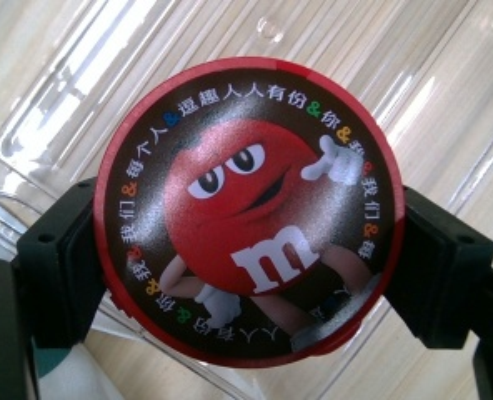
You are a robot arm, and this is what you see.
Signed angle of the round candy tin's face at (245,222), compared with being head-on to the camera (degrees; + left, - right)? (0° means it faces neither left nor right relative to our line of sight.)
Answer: -4
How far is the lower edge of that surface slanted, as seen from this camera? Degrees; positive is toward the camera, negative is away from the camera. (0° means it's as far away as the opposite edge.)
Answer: -7
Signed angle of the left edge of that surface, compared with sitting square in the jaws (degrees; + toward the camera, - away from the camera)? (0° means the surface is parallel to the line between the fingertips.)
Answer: 0
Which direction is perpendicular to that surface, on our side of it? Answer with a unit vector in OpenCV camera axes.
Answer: (0.08, 0.07, -0.99)
